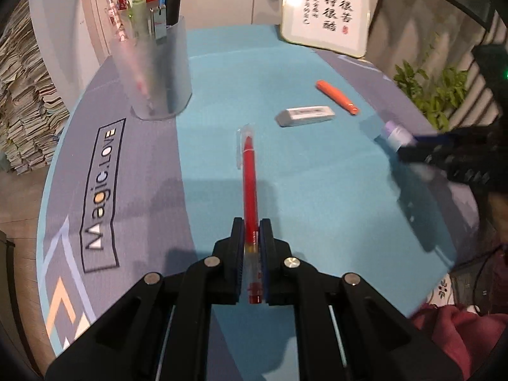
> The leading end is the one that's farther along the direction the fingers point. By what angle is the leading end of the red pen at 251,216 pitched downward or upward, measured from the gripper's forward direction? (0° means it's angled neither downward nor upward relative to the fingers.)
Up by 42 degrees.
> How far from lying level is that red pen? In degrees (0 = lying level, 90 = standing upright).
1 degree.
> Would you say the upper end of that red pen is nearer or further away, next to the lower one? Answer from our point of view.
Further away.
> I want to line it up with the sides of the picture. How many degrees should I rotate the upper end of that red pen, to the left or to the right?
Turn it right by 2 degrees.
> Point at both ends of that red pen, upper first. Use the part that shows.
247,128 and 255,303
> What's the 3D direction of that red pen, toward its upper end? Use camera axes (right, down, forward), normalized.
x=-0.04, y=-0.88, z=0.47
